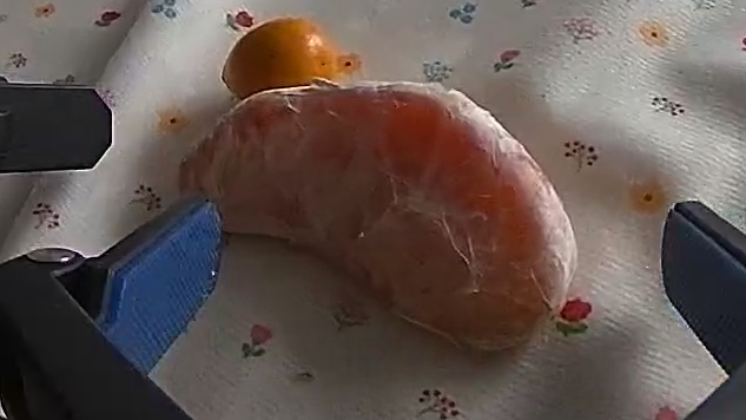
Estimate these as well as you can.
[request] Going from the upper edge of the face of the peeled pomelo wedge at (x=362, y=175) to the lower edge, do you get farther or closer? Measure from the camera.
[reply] closer
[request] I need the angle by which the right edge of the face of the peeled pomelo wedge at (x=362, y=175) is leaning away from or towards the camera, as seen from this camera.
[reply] towards by 26°
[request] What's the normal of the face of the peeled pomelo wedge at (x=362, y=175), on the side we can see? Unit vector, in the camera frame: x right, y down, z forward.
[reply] x=-0.39, y=-0.37, z=-0.85
